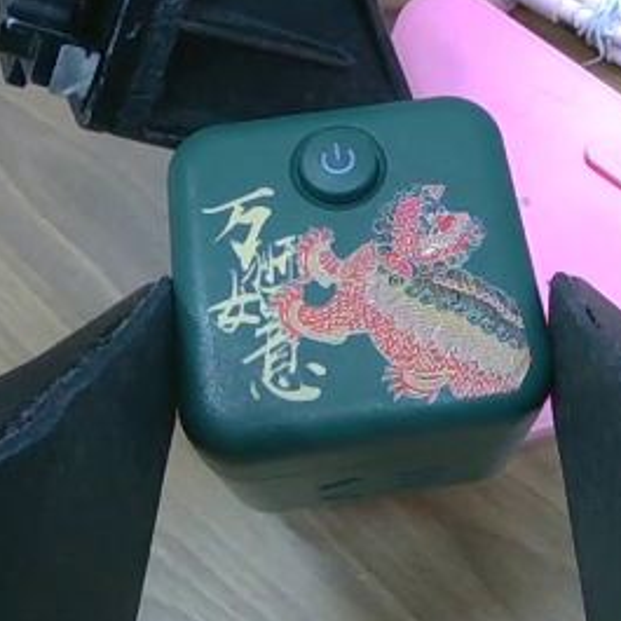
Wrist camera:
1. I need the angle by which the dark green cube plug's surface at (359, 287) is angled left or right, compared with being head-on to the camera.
Left by 1°
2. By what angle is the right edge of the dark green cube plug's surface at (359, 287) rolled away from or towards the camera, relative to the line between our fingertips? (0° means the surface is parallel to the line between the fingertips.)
Away from the camera by 2°
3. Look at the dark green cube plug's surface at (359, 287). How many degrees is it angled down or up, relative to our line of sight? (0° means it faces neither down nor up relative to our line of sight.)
Up by 20°
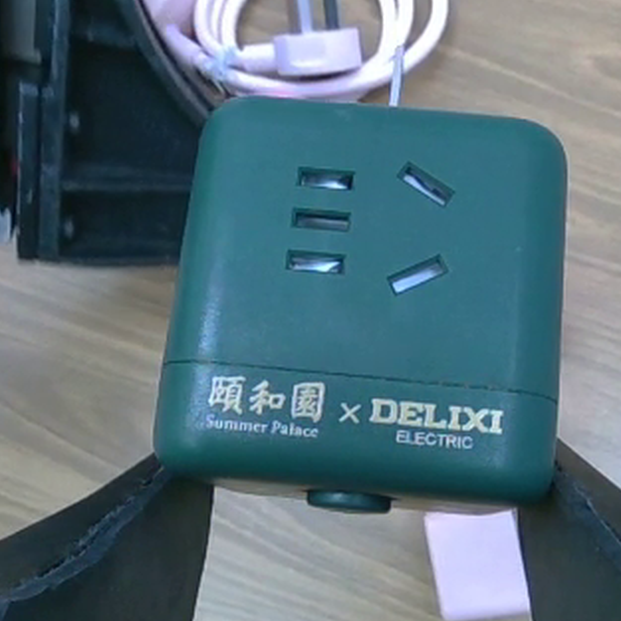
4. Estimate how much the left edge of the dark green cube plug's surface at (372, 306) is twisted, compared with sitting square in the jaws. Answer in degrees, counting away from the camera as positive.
-2
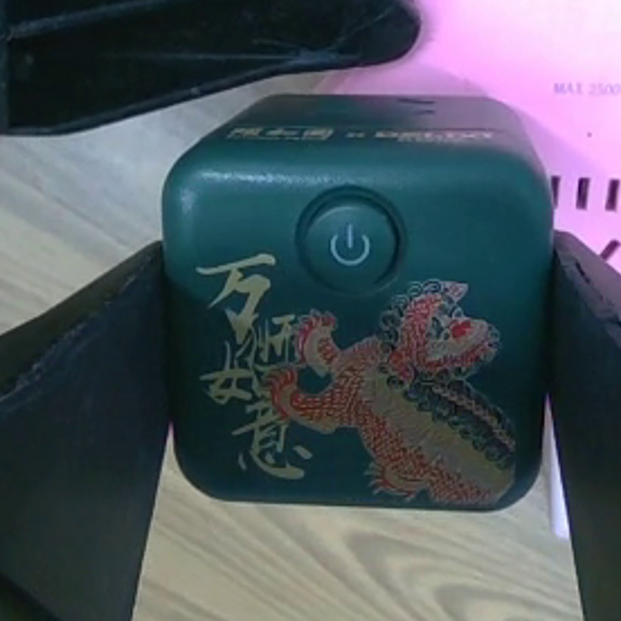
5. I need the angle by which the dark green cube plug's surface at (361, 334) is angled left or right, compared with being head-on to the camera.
Left by 3°
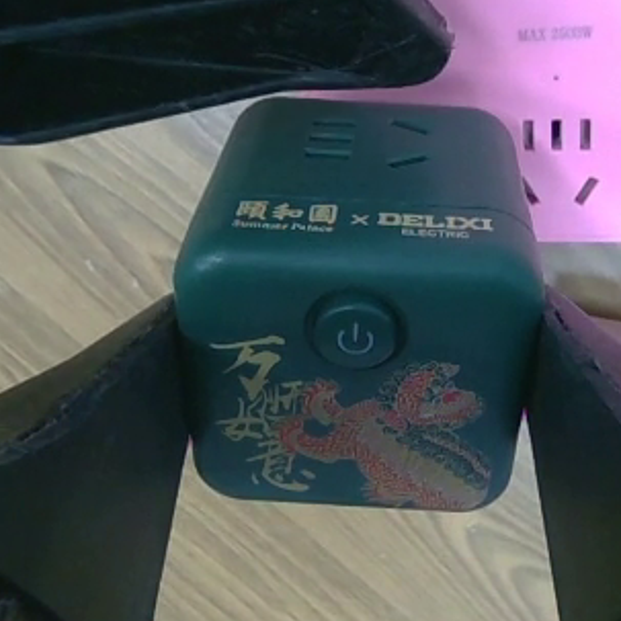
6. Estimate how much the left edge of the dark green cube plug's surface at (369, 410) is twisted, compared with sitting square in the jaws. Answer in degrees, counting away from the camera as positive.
1
